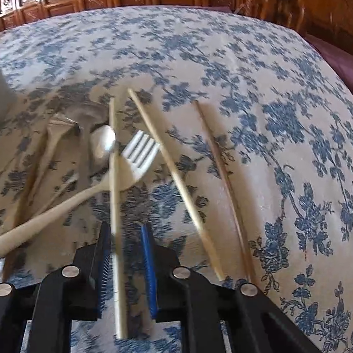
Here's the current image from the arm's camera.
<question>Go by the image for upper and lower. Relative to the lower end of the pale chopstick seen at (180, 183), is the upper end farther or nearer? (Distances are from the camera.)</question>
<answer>Farther.</answer>
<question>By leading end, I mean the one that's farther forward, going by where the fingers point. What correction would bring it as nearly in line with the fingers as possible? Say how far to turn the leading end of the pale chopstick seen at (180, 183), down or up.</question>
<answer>Turn it down by 38 degrees.</answer>
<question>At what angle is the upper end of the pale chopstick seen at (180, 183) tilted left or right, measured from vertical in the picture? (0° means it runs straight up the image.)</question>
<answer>Left by 26 degrees.</answer>
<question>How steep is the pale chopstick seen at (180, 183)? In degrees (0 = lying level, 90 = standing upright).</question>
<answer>0 degrees.</answer>
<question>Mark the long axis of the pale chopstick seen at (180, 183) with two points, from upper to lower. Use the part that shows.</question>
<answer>(129, 88) and (223, 280)</answer>
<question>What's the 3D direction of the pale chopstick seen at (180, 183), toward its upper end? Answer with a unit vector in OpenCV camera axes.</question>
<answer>x=-0.39, y=-0.77, z=0.50</answer>
